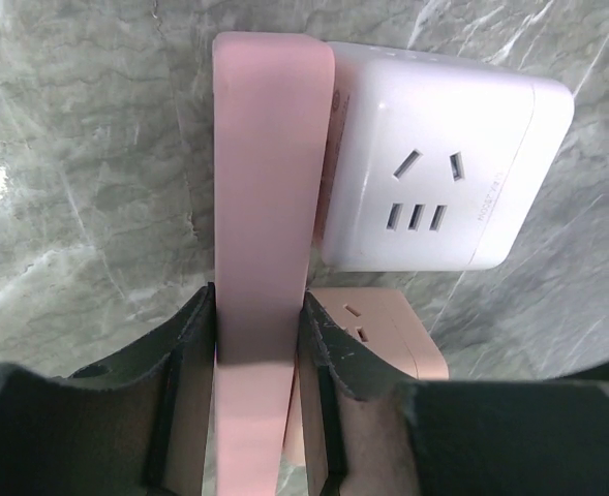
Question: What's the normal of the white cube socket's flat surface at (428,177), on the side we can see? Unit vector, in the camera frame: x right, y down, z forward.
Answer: [0.22, 0.48, -0.85]

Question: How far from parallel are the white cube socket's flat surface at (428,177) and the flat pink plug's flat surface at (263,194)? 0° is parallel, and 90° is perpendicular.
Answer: 3°

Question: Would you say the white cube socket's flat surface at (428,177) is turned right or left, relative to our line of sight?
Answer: right

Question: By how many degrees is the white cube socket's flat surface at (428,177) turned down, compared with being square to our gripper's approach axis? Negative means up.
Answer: -21

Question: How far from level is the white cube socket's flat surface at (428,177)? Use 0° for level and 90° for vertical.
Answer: 14°

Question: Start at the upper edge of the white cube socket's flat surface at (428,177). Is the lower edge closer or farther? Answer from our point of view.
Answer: farther

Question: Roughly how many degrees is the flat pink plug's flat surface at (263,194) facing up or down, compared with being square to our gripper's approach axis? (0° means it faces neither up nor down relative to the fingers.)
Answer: 22° up

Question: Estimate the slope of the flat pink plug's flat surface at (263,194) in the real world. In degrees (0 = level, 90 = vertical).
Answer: 17°

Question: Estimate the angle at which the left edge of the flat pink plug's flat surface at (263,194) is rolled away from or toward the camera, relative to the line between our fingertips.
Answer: 7° toward the camera

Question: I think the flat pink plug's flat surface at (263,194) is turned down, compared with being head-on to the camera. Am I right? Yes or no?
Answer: yes

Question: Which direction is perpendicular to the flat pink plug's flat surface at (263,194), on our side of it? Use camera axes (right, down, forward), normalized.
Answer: [0.16, 0.47, -0.87]

